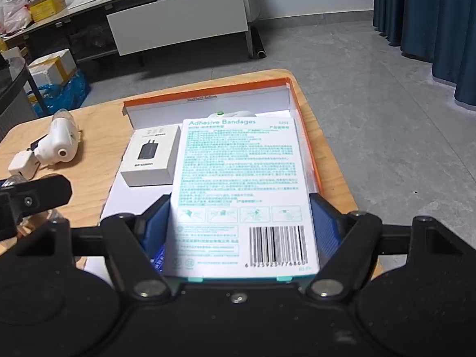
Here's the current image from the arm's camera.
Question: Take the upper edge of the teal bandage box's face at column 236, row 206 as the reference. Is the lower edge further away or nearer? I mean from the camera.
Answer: Nearer

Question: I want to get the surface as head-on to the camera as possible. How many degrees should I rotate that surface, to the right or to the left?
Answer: Turn it 1 degree to the right

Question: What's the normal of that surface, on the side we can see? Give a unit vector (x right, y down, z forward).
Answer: [-0.01, -0.56, -0.83]

